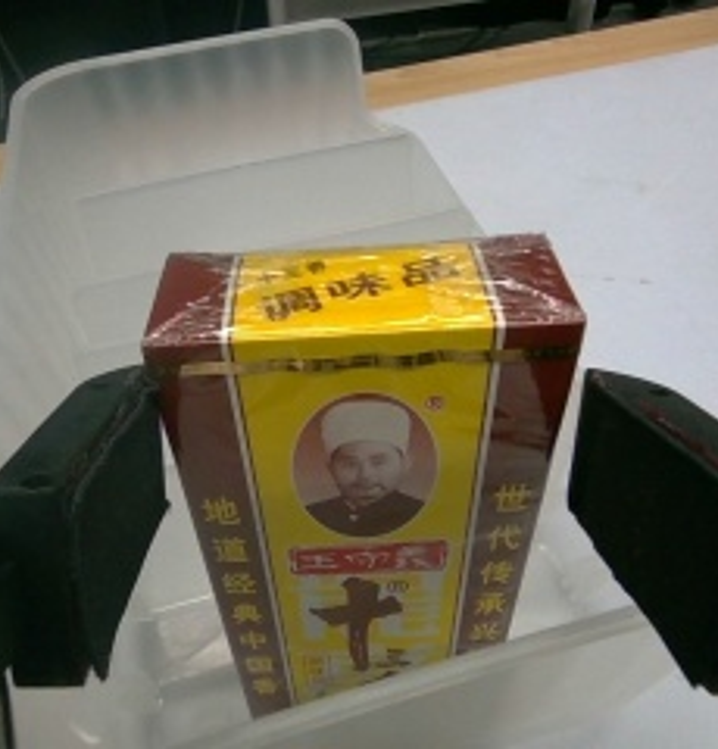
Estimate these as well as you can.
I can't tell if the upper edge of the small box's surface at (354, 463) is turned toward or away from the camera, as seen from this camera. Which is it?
toward the camera
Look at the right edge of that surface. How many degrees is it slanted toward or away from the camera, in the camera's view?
4° away from the camera
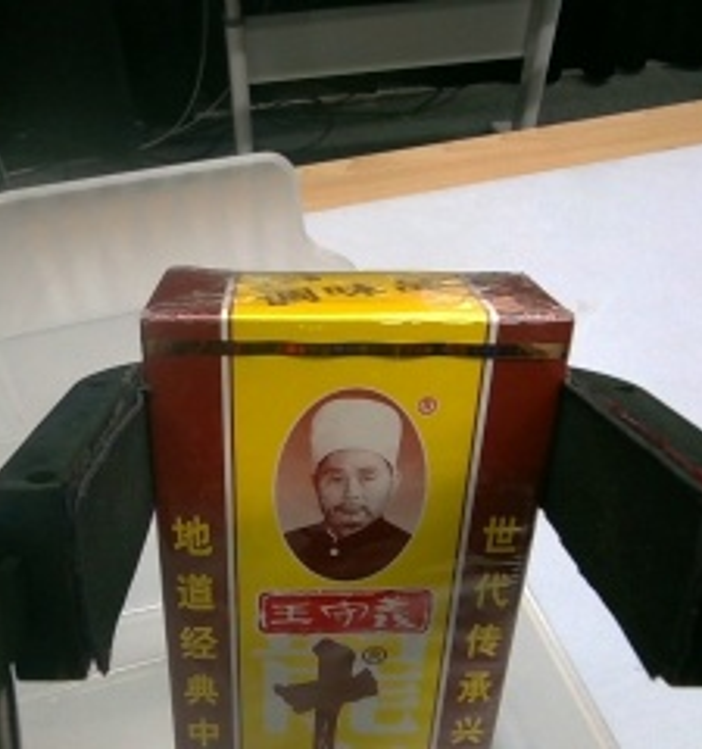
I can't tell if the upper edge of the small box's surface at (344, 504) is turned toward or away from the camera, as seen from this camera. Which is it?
toward the camera
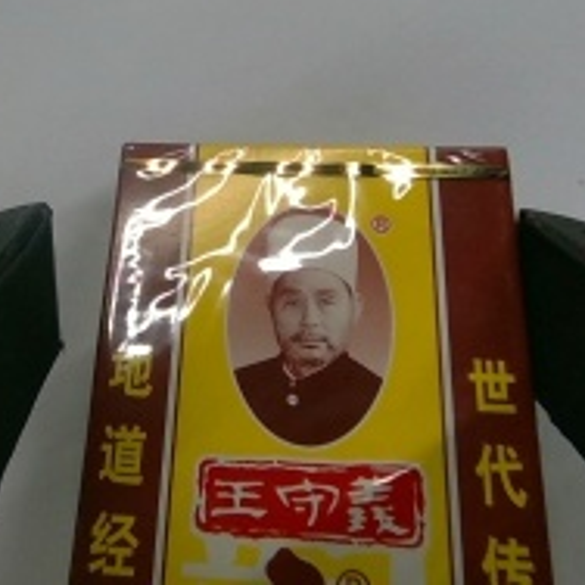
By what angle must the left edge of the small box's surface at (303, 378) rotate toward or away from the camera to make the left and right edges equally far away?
turn it 3° away from the camera
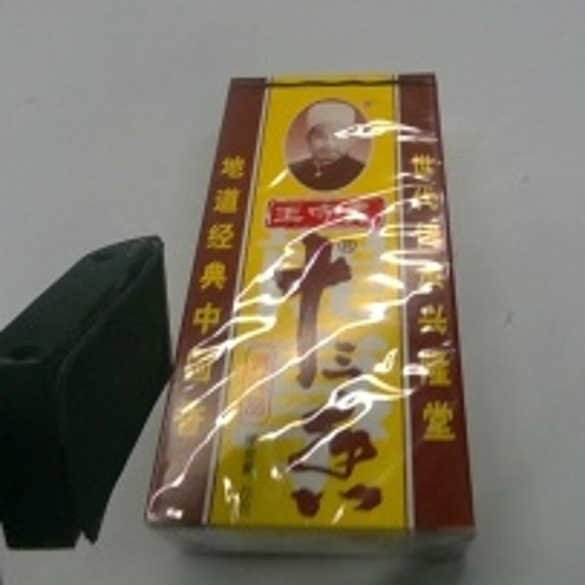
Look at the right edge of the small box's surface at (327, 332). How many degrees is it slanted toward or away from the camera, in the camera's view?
4° toward the camera
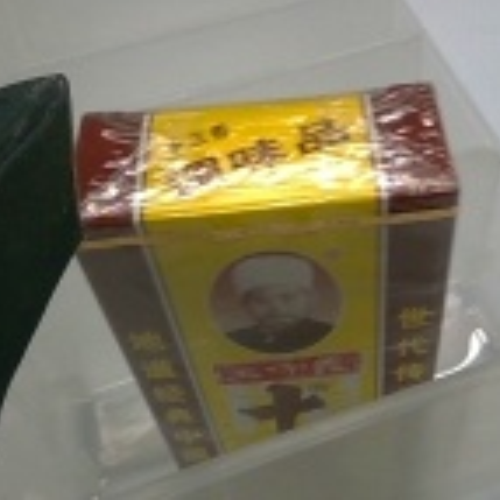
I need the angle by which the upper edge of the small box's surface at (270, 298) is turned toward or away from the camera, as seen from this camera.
58° toward the camera
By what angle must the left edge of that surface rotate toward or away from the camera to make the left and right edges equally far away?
turn it 3° away from the camera
